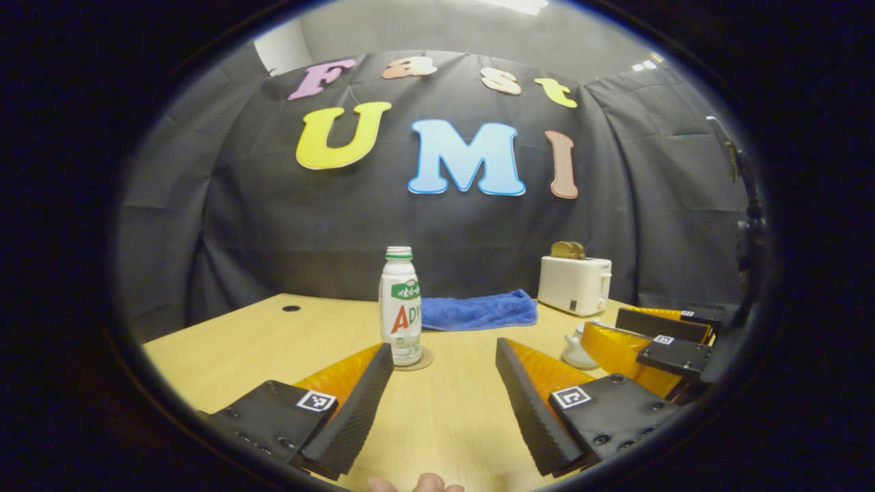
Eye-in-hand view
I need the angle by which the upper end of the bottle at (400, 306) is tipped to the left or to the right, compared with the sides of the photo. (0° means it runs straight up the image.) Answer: 5° left
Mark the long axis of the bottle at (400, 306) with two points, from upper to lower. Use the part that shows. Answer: (397, 246) and (406, 365)
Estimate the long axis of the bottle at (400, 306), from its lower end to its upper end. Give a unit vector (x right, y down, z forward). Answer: x=-0.04, y=-1.00, z=0.05
